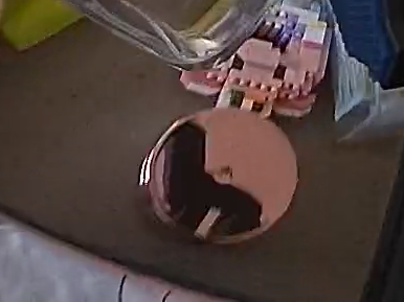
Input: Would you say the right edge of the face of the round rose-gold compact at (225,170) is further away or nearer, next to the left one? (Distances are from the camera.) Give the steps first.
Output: Normal (right, down, forward): x=0.13, y=-0.13, z=-0.98
Result: further away
